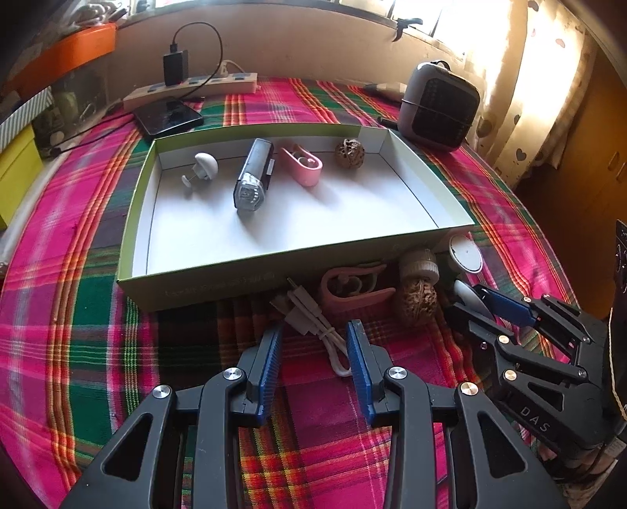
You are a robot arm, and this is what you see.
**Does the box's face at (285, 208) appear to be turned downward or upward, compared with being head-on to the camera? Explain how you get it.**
Normal (right, down, forward): x=0.18, y=-0.57, z=-0.80
Result: up

